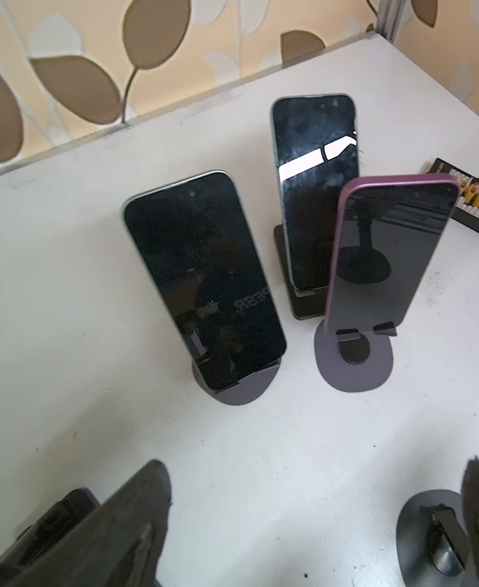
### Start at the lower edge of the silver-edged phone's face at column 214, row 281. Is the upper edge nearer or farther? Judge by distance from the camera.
nearer

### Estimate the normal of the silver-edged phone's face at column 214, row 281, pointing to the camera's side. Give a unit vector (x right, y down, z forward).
[0.27, 0.35, -0.90]

